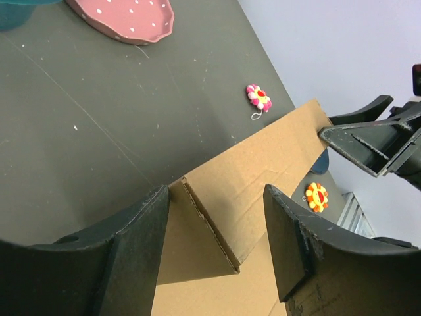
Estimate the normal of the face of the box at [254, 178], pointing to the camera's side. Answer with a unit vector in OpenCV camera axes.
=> (0.64, -0.38, -0.67)
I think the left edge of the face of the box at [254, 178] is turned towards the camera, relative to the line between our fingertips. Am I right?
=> yes
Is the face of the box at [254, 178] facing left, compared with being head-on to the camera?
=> no
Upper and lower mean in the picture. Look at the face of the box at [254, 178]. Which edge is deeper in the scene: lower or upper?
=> the upper edge
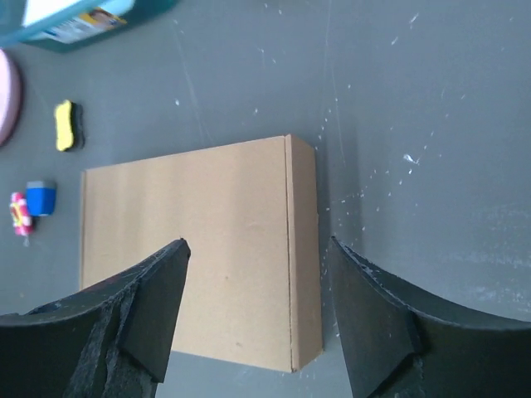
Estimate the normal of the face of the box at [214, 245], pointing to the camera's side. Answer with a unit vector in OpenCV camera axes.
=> (-0.46, -0.08, -0.89)
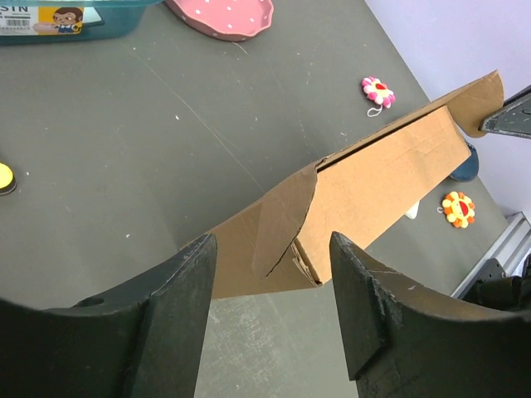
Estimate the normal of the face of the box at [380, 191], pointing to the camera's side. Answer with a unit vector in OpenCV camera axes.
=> (0.49, -0.28, -0.83)
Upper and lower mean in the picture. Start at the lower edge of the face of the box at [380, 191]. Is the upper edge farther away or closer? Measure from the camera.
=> farther away
